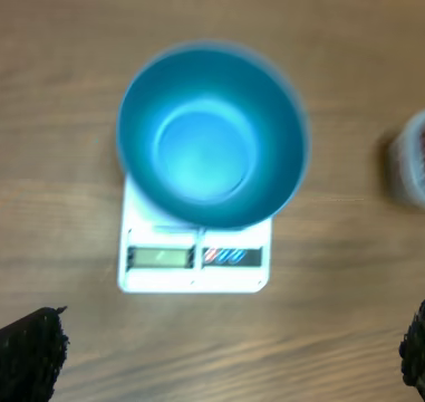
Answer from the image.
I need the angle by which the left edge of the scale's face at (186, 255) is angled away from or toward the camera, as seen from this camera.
7 deg toward.
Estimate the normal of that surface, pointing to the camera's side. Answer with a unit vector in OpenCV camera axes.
x=0.19, y=-0.05, z=-0.98
